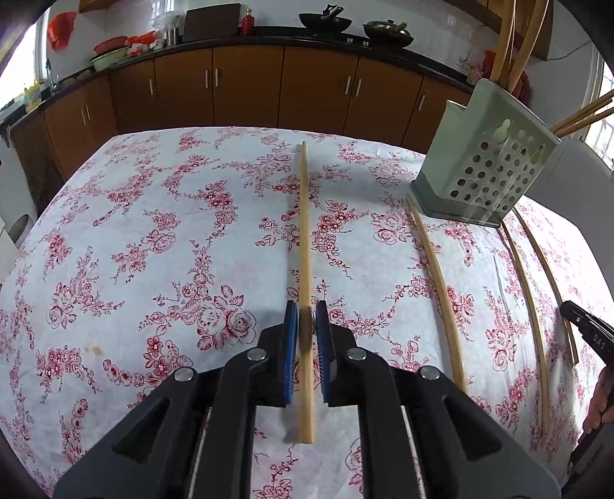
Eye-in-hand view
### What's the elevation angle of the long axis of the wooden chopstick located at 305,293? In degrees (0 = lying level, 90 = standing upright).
1 degree

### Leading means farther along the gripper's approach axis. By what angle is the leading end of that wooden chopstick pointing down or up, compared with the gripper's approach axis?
35 degrees up

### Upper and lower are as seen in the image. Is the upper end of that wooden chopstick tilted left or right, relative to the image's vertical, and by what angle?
1 degree left

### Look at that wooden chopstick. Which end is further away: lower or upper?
the upper end

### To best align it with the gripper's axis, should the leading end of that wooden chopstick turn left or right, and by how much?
turn it 1 degree right

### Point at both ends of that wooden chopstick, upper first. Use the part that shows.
303,141 and 307,443

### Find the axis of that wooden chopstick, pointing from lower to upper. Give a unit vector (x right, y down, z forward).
(-0.01, -0.77, 0.63)

